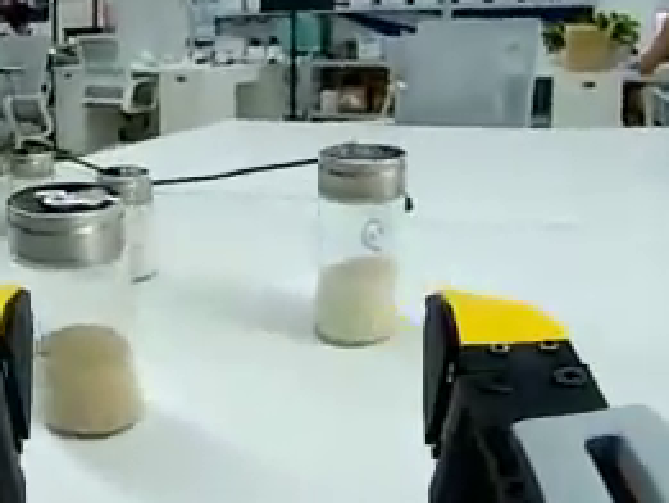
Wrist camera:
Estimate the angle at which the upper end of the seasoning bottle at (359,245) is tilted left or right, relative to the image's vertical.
right by 1 degree

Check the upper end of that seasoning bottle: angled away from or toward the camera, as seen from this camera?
toward

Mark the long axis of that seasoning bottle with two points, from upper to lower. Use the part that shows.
(360,144) and (355,345)

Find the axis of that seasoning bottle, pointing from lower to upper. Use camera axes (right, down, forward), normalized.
x=0.00, y=-0.92, z=-0.38

